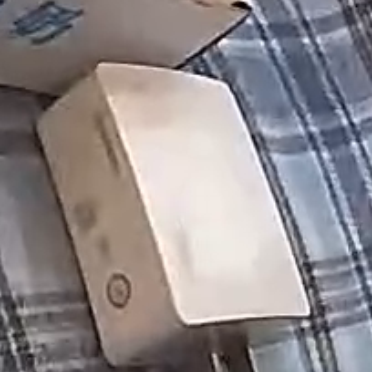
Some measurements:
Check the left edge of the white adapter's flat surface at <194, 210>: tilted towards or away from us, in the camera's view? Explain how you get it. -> Normal (right, down, forward): x=0.71, y=-0.44, z=-0.55
Result: towards
